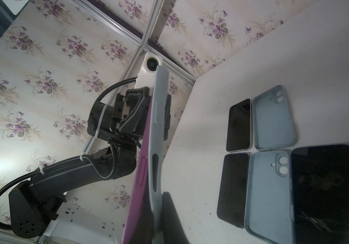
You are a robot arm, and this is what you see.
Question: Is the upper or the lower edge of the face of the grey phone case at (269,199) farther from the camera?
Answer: upper

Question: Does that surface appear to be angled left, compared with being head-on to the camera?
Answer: yes

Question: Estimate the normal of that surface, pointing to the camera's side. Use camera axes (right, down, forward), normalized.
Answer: (-0.82, -0.46, -0.34)

